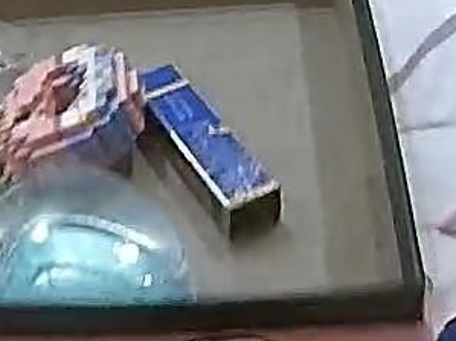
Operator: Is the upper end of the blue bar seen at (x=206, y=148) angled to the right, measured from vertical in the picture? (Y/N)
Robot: N
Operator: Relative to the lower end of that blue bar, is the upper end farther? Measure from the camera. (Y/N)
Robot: Y
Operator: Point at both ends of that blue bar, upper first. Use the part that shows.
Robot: (x=145, y=68) and (x=265, y=229)
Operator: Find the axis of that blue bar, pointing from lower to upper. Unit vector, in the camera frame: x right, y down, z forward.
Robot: [-0.47, -0.62, 0.63]
